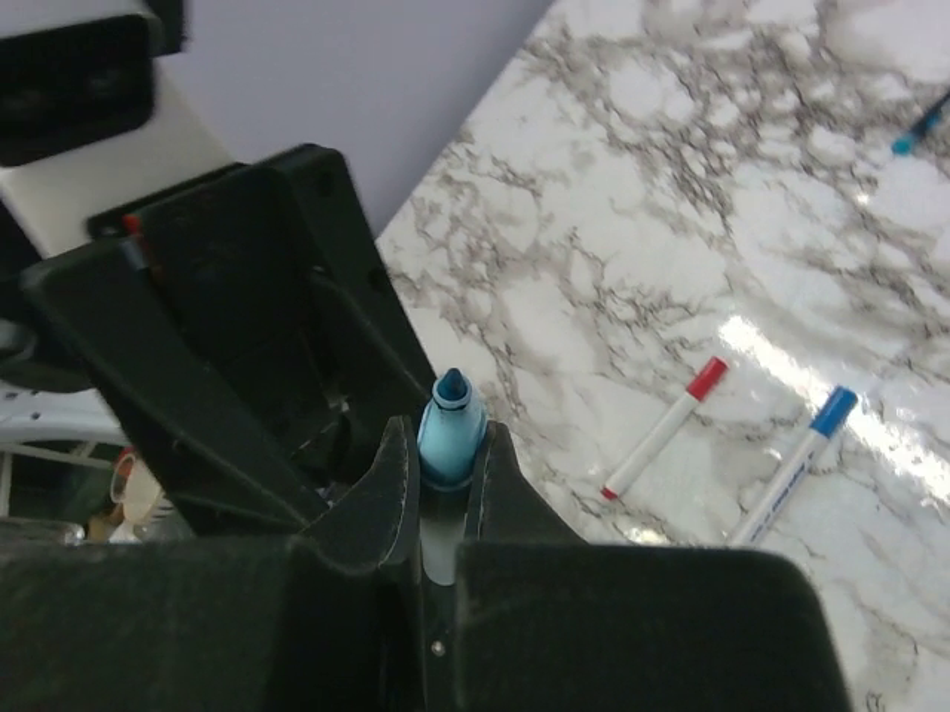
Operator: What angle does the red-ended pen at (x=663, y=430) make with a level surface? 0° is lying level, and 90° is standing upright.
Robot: 1 deg
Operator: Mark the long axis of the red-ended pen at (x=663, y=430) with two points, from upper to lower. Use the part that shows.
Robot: (x=722, y=360) and (x=606, y=497)
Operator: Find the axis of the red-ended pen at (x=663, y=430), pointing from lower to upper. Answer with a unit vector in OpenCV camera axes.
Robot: (0.59, -0.79, -0.18)
